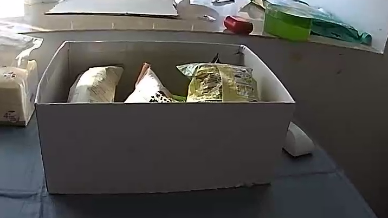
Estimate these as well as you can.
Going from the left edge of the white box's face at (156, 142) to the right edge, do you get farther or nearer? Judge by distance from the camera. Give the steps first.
Normal (right, down, forward): (0.24, 0.46, -0.85)
Result: Farther
